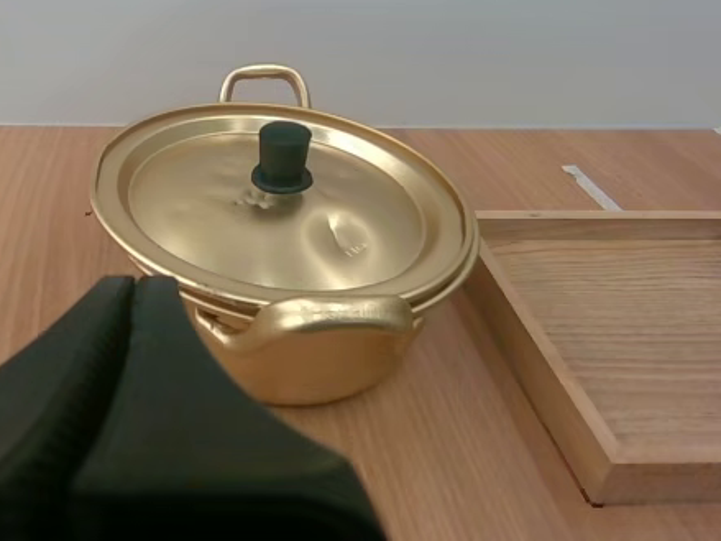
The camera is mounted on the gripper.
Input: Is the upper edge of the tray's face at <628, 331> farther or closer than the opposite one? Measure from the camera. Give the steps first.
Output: Normal (right, down, forward): x=0.16, y=-0.76, z=-0.63
Result: Farther.
